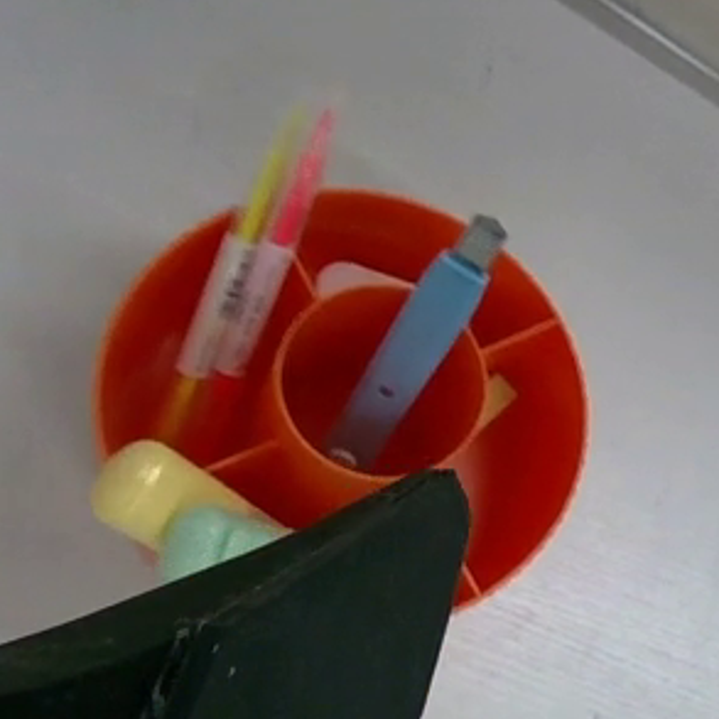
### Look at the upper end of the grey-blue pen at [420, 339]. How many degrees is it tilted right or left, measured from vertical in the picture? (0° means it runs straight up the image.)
32° right.

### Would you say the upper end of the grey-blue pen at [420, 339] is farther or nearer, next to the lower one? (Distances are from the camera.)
Nearer.

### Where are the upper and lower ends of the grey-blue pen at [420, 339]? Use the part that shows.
[495, 220] and [343, 463]

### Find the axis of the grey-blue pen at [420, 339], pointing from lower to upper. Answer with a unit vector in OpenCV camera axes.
x=0.38, y=-0.69, z=-0.62

